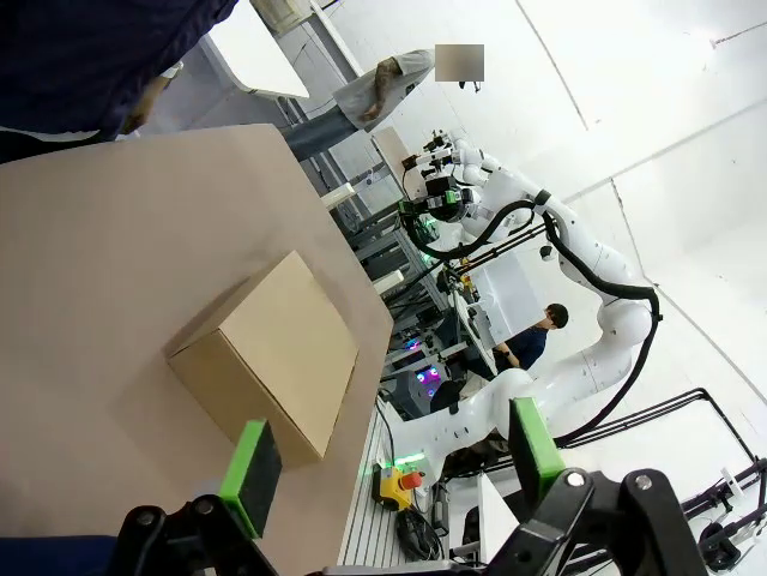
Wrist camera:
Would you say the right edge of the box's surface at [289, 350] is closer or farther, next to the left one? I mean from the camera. farther
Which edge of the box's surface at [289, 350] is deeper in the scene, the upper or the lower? the upper edge
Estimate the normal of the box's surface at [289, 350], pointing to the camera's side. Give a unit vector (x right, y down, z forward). [0.86, -0.43, -0.29]
